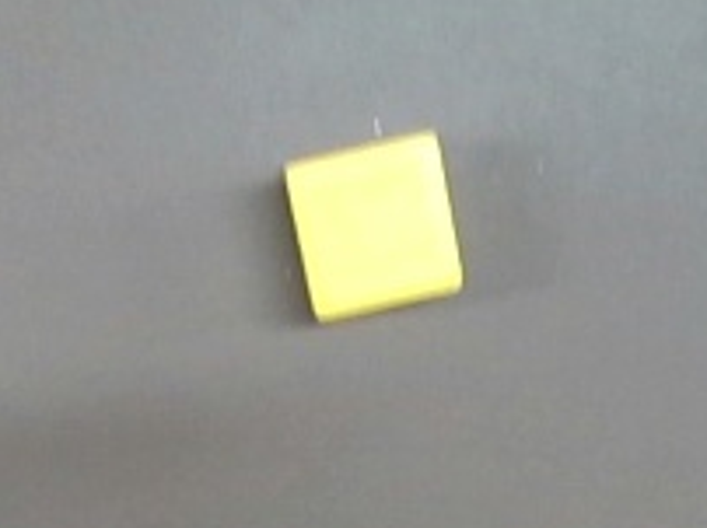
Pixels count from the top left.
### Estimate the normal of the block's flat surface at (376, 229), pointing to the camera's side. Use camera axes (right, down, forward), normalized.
(-0.07, 0.17, -0.98)

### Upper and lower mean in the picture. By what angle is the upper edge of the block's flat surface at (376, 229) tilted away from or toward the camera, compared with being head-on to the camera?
9° toward

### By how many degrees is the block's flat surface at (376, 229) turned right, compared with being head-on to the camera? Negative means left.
-3

